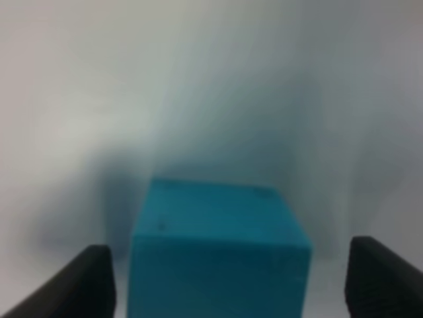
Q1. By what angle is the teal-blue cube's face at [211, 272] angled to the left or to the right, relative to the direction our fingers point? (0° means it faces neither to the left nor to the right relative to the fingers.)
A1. to the right by 4°

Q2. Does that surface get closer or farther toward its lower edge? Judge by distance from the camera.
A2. farther

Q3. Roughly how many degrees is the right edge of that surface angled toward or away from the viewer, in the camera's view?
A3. away from the viewer by 5°

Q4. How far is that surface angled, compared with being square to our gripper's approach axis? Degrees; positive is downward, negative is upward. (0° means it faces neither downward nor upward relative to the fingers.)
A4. -10

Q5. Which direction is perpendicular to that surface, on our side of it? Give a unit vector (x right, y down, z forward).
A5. [0.07, 0.21, -0.98]

